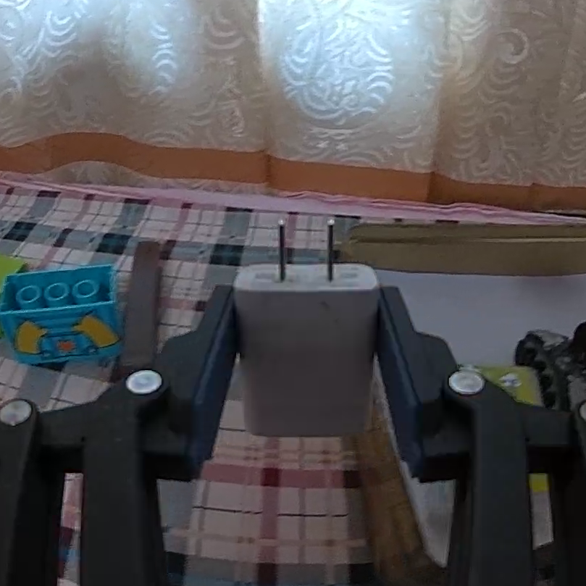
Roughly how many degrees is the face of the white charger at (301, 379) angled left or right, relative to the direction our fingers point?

Left by 2°

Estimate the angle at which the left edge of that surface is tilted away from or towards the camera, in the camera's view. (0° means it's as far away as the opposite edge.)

Away from the camera by 2°

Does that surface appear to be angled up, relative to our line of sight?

No

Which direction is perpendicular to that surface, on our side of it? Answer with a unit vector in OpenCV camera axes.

[-0.05, 0.47, -0.88]

